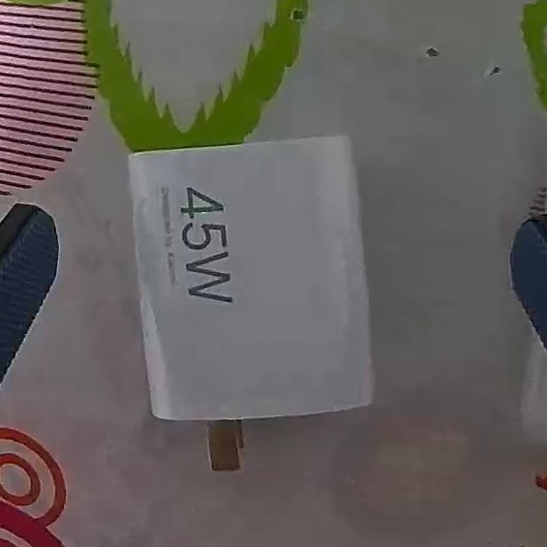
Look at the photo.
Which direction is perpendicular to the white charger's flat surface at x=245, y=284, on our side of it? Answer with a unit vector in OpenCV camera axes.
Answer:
x=-0.02, y=0.10, z=-0.99
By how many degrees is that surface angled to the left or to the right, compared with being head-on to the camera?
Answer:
4 deg left
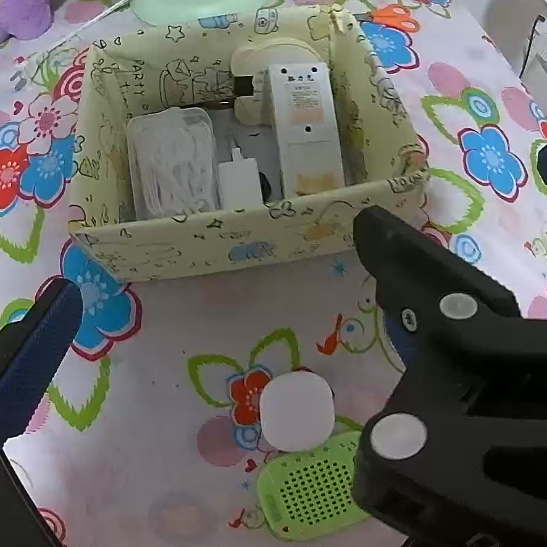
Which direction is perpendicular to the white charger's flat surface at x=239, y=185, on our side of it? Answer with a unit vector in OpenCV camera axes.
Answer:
x=-0.01, y=-0.06, z=-1.00
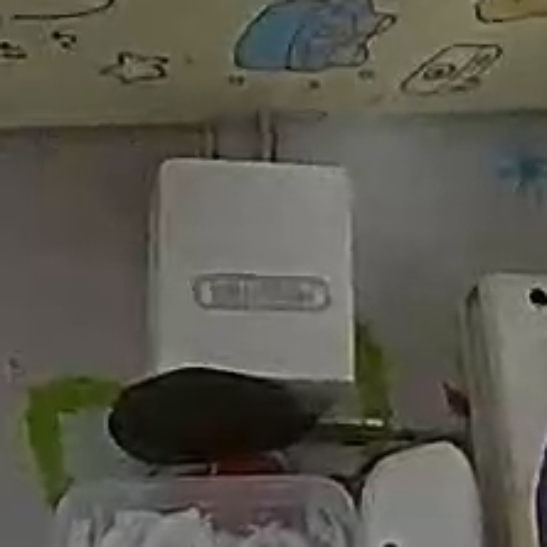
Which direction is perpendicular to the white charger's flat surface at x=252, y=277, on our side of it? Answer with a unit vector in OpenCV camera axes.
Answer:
x=0.19, y=-0.34, z=-0.92
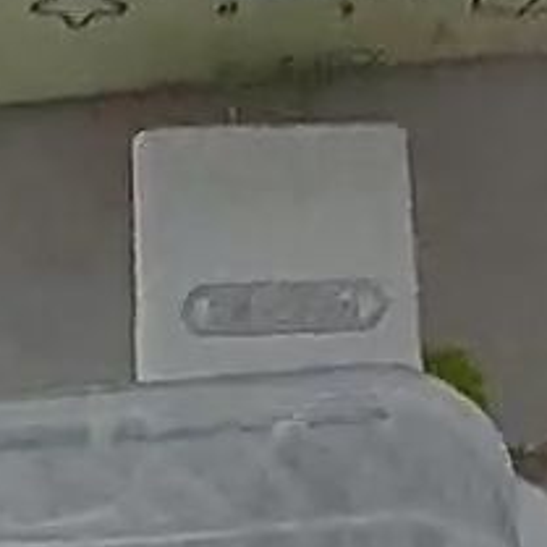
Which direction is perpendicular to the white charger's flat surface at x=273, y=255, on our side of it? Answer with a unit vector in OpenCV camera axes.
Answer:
x=0.03, y=-0.38, z=-0.93
